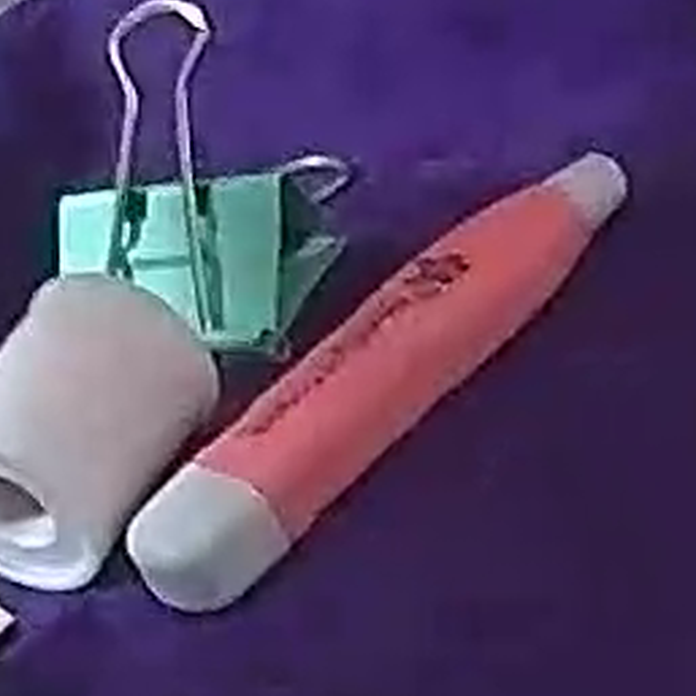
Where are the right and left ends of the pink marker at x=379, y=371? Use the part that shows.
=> x=619, y=164 and x=152, y=591
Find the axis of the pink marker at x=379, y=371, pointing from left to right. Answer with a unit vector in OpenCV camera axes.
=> x=0.65, y=-0.59, z=0.47
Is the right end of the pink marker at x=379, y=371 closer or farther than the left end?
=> farther
